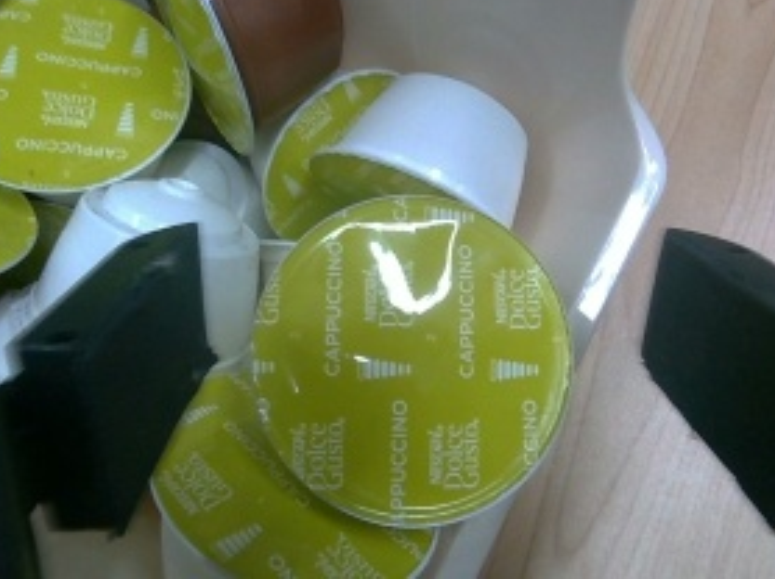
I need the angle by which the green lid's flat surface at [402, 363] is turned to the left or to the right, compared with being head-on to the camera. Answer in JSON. {"direction": "right", "degrees": 3}
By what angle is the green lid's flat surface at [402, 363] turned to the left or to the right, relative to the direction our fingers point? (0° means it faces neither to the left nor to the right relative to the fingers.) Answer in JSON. {"direction": "none", "degrees": 0}
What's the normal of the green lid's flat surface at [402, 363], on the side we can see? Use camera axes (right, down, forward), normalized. x=0.03, y=-0.16, z=-0.99
